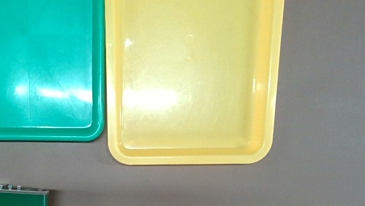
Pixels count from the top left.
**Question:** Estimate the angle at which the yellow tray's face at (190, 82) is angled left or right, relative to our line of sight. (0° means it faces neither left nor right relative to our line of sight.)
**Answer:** 13° right

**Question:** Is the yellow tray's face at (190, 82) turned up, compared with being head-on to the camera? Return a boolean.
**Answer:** true

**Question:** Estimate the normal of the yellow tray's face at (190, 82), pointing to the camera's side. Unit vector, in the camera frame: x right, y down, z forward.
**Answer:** x=0.20, y=-0.09, z=-0.98

